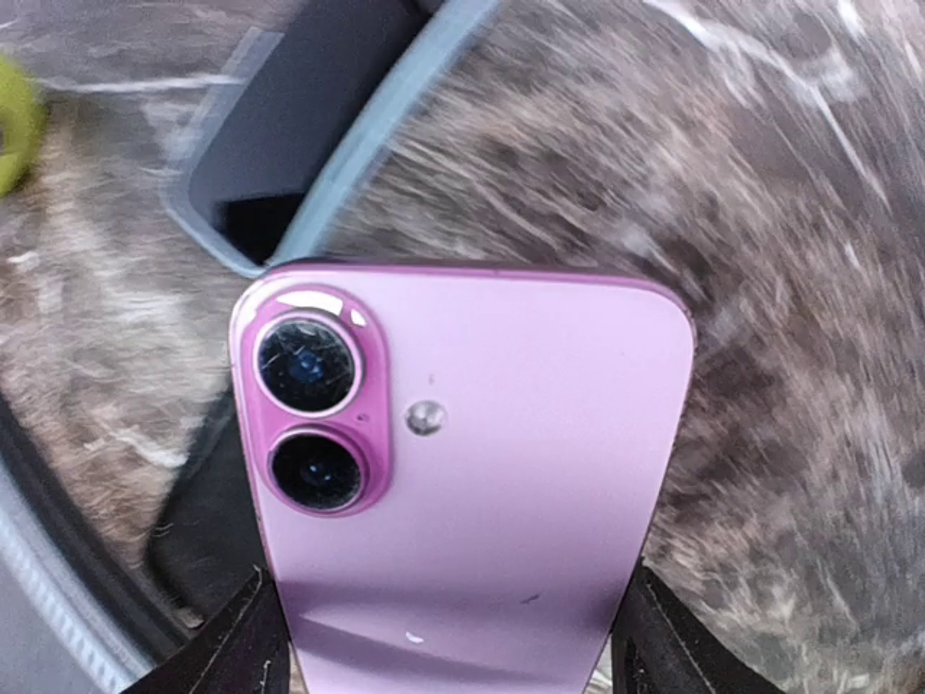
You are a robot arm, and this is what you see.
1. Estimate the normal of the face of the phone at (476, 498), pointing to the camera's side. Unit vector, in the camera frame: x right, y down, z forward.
(0.03, 0.32, -0.95)
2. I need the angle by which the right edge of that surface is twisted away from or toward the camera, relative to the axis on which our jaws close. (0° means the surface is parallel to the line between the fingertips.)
away by 1°
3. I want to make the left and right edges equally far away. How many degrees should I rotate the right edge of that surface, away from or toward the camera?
turn it toward the camera by 4°
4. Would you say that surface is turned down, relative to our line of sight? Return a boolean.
true
